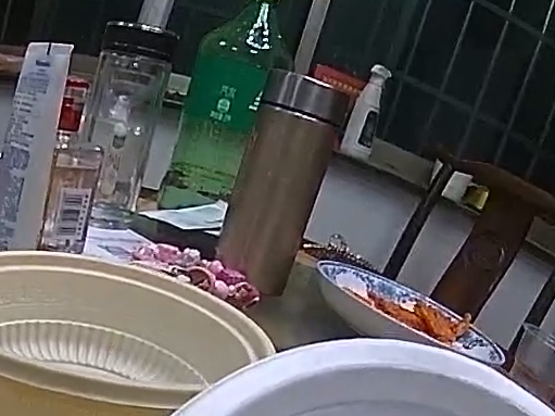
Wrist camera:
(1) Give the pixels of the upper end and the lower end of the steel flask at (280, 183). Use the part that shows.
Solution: (312, 78) and (245, 289)
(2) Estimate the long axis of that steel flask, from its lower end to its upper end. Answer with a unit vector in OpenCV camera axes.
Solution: [0.31, -0.95, -0.10]
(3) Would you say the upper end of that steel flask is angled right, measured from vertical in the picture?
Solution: Yes.
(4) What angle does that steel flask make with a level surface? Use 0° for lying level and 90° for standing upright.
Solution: 87 degrees.
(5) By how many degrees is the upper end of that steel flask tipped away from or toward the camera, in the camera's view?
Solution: 3 degrees toward the camera.
